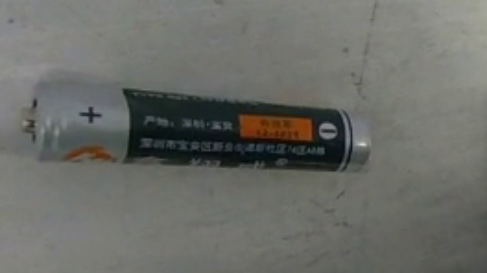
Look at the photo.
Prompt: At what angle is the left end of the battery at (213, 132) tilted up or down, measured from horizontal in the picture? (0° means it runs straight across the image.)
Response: 4 deg up.

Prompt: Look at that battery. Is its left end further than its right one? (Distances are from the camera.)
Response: No.

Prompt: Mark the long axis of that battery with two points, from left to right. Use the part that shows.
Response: (23, 120) and (370, 142)

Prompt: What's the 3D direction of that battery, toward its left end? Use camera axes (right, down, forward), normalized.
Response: [-0.97, -0.05, -0.23]

